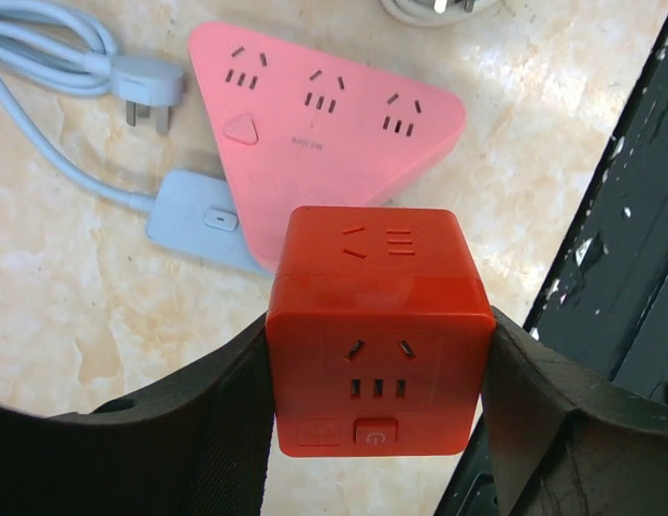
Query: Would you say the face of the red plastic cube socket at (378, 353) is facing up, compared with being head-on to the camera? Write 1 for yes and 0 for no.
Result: 0
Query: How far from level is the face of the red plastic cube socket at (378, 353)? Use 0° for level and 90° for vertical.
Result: 21 degrees
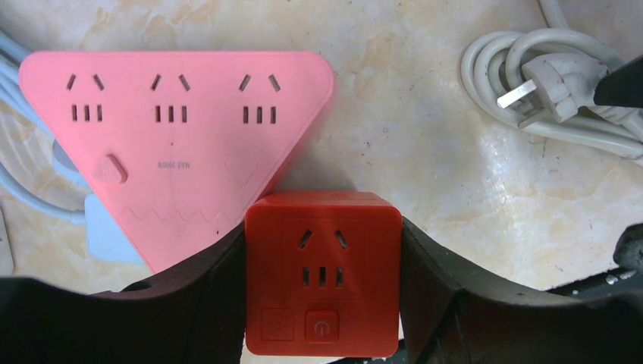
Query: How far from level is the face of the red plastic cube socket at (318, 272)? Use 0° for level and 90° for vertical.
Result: 7 degrees
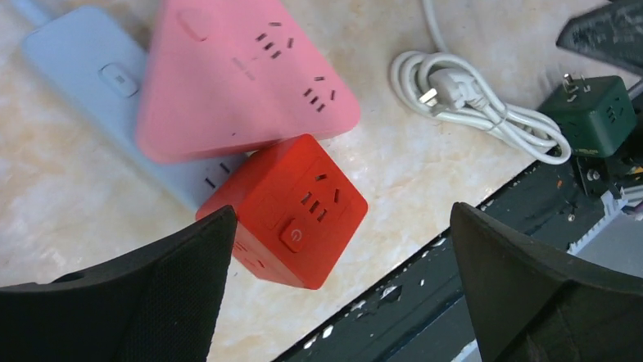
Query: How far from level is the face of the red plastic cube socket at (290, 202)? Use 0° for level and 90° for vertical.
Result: 21 degrees
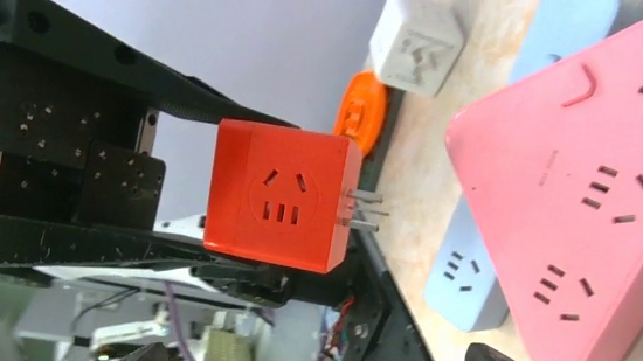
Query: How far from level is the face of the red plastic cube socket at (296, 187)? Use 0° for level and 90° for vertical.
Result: 61 degrees
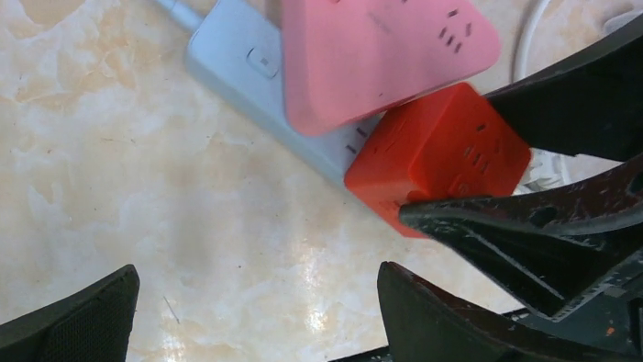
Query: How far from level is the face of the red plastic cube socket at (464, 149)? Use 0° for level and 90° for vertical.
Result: 4 degrees
